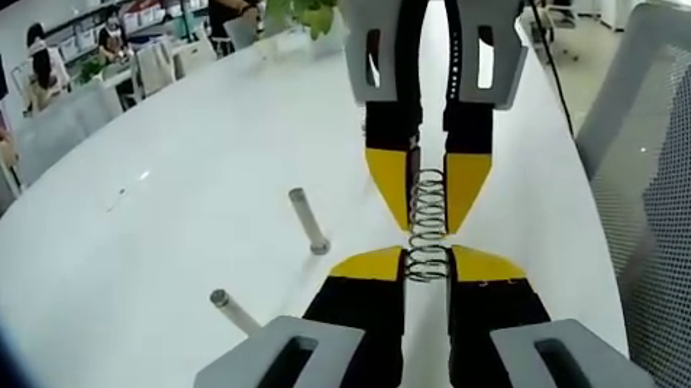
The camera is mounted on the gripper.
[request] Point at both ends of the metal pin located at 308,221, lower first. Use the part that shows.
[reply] 323,254 and 294,188
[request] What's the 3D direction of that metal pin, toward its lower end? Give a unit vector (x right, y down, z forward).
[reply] (0.23, 0.76, 0.61)
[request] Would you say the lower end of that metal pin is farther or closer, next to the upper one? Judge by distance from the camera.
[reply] Farther
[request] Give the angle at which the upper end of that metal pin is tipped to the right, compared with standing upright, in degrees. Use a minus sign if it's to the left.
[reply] 1
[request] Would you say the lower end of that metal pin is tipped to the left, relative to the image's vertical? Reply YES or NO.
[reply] NO
